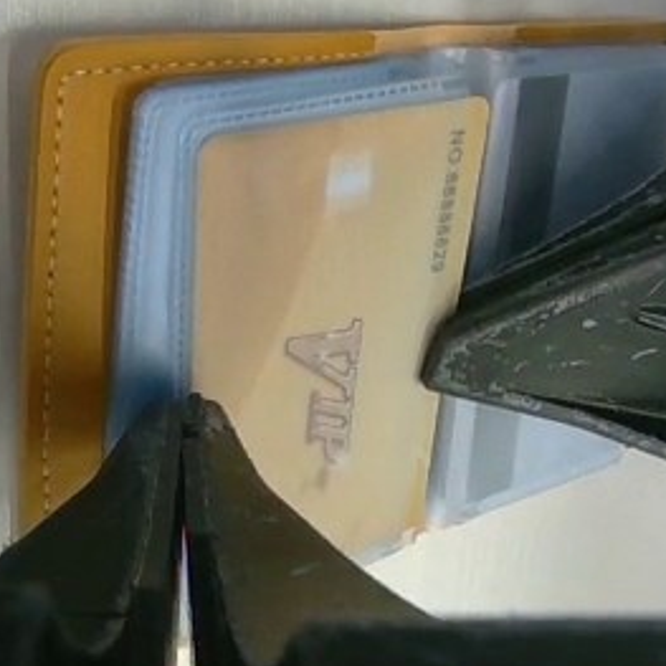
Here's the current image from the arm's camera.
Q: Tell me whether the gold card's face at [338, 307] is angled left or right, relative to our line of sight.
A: Right
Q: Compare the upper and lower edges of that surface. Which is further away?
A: Lower
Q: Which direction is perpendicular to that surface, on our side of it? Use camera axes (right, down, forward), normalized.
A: (0.67, 0.35, -0.66)
